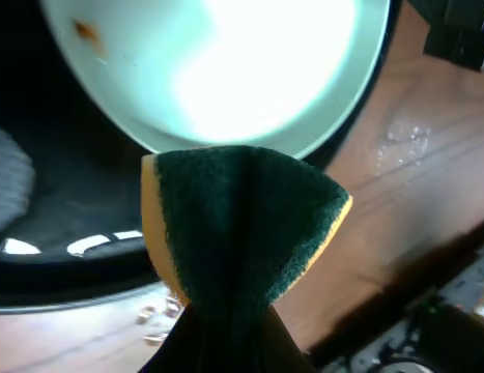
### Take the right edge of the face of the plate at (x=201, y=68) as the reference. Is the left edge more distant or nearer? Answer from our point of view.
Nearer.

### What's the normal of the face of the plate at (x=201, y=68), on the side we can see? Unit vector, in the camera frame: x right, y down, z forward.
(0.51, 0.29, -0.81)

